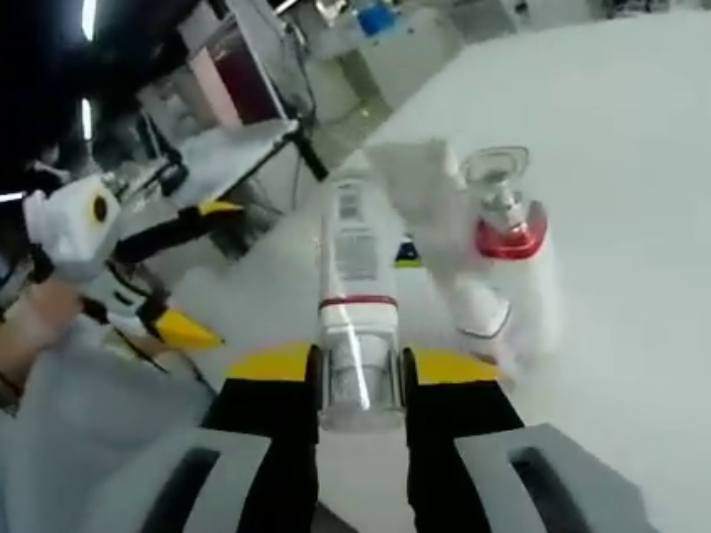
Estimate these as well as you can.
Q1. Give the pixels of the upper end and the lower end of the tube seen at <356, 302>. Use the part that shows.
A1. <344, 172> and <370, 430>

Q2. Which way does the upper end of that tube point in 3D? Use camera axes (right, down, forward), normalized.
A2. x=-0.08, y=-0.76, z=0.65

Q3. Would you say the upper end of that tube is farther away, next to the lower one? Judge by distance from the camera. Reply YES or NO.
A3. YES

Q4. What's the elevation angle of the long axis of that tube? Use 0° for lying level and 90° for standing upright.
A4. 10°

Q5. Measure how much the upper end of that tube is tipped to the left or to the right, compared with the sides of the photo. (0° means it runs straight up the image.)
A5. to the left by 6°

